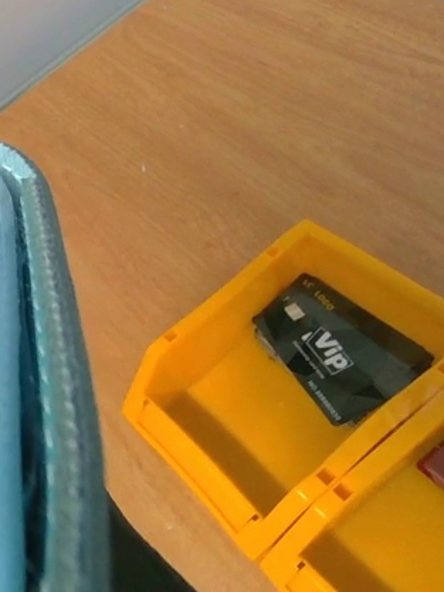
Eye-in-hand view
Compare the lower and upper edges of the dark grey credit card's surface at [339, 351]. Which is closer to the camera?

Lower.

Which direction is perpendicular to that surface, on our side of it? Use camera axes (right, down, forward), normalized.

(-0.04, -0.44, -0.89)

